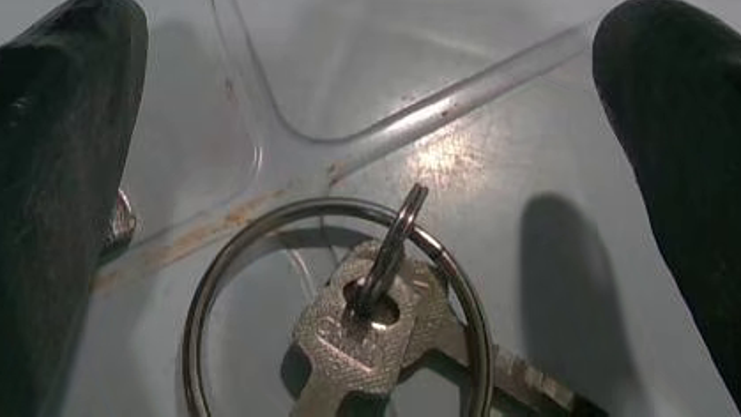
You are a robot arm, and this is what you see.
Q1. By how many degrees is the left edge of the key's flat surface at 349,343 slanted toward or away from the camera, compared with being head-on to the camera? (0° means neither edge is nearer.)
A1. toward by 9°

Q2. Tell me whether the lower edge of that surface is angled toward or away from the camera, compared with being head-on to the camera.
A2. toward

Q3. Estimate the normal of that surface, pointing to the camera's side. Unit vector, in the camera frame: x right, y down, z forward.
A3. [0.17, -0.52, -0.84]

